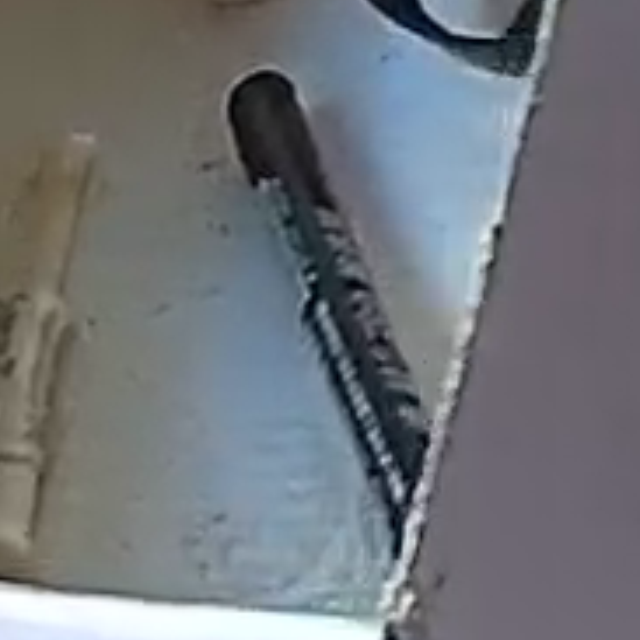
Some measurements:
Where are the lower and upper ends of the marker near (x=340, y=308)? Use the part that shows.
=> (x=438, y=541) and (x=255, y=70)
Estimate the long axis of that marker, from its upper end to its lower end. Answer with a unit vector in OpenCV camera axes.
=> [0.28, 0.67, -0.69]
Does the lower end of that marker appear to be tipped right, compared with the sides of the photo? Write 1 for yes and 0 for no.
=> 1
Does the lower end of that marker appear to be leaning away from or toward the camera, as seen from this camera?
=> toward the camera
